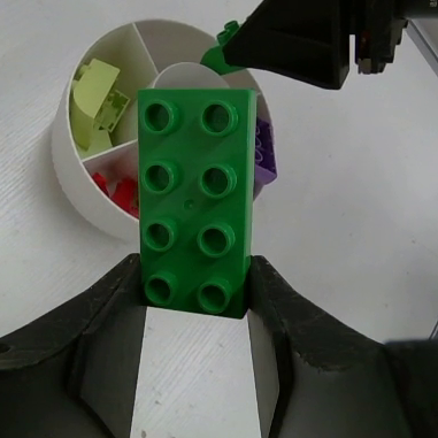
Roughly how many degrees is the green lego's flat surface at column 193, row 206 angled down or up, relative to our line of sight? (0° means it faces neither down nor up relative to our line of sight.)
8° down
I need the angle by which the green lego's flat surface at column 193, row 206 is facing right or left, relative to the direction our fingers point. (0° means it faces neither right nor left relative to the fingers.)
14° left
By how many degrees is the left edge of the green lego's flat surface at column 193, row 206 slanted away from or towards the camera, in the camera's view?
13° away
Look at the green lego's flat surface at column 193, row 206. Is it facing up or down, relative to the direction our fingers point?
Up
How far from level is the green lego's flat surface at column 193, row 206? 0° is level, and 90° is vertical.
43°
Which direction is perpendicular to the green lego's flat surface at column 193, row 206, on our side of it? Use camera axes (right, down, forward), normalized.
x=-0.17, y=0.17, z=-0.97
